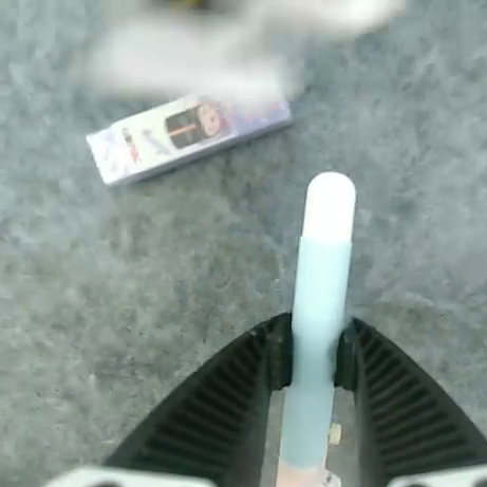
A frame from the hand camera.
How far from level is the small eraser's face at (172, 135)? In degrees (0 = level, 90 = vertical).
4 deg.
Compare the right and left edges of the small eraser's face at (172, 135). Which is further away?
Left.
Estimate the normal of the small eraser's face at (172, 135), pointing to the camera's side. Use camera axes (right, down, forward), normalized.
x=-0.10, y=0.07, z=-0.99
